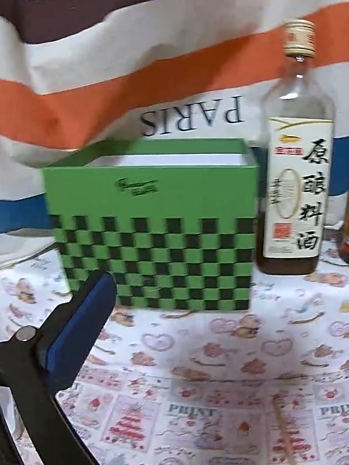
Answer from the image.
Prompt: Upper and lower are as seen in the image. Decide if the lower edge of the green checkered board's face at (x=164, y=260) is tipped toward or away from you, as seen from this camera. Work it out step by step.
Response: Normal (right, down, forward): (-0.15, 0.46, -0.87)
Result: away

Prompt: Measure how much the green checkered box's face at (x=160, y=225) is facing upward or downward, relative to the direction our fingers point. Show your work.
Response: Normal (right, down, forward): (-0.15, 0.46, -0.88)
Fingers: (0.18, -0.40, 0.90)
Result: 4° down

